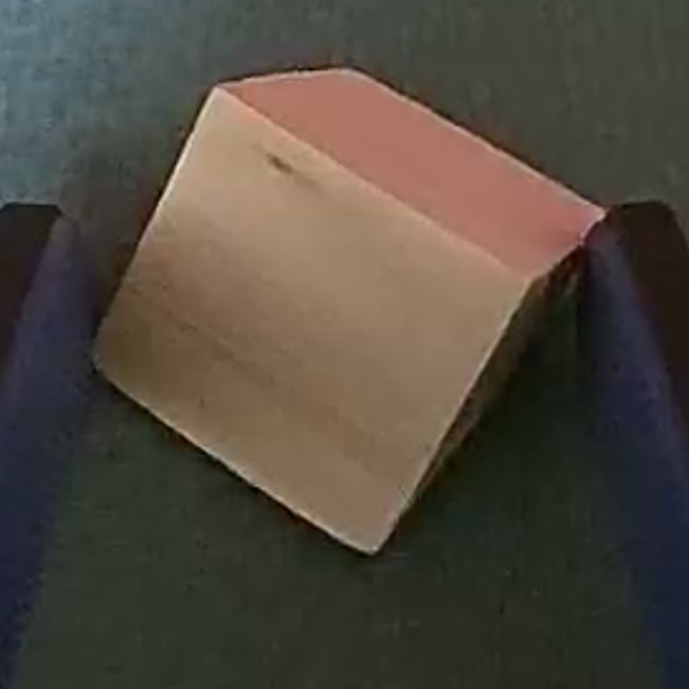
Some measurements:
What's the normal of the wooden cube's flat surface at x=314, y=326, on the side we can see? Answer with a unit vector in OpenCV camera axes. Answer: [-0.38, 0.36, -0.85]
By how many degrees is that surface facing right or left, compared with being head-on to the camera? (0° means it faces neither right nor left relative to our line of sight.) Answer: left by 25 degrees
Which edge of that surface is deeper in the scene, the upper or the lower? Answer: lower
